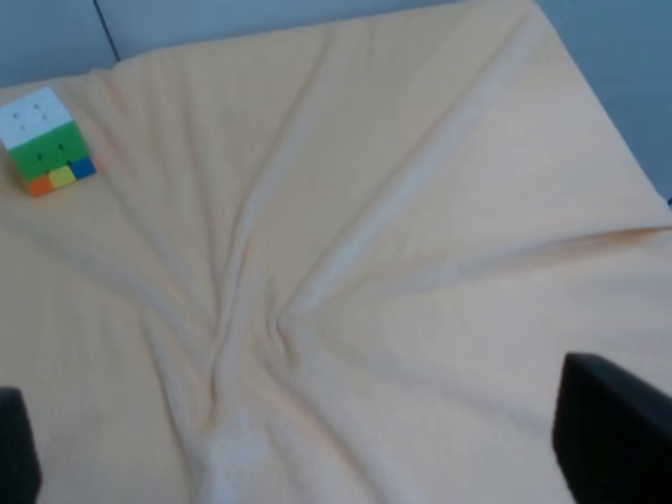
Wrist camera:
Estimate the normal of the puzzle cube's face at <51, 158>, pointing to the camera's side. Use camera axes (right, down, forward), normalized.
x=0.51, y=0.61, z=-0.61

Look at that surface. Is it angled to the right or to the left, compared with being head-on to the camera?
right

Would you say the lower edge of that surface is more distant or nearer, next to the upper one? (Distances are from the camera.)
more distant

